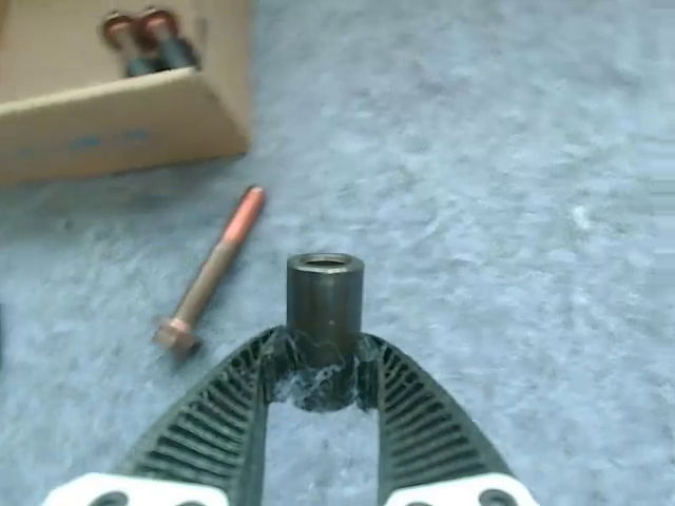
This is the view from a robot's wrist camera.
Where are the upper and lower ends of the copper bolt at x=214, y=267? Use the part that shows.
x=261, y=187 and x=164, y=353
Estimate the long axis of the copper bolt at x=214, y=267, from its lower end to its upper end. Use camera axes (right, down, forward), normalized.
[0.42, -0.85, 0.32]
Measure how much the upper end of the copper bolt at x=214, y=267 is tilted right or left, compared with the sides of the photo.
30 degrees right
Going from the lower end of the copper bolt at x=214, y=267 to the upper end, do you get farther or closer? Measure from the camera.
farther
